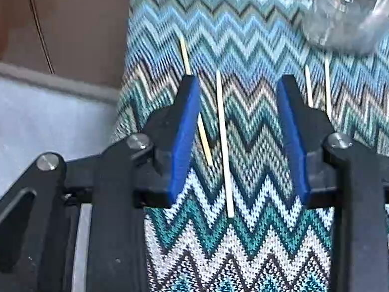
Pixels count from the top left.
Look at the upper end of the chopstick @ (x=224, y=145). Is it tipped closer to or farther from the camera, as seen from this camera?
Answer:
farther
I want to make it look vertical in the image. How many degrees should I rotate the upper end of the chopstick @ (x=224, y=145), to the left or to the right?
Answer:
turn it right by 5 degrees
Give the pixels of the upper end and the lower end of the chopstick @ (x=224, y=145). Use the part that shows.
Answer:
(x=217, y=70) and (x=231, y=218)
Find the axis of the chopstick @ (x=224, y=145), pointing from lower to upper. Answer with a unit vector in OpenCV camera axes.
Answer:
[-0.02, -0.91, 0.40]
